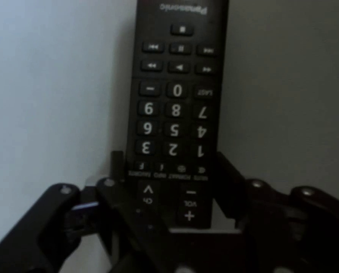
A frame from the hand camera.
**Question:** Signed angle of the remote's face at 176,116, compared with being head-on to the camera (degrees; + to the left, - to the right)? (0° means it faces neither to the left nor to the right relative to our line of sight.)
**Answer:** -12

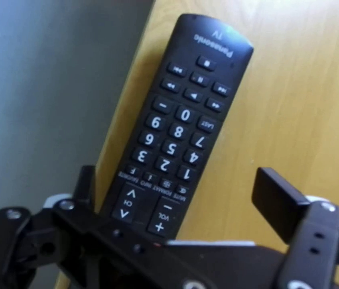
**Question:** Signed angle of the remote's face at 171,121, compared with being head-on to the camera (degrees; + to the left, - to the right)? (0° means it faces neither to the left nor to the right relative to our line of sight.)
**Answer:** -16

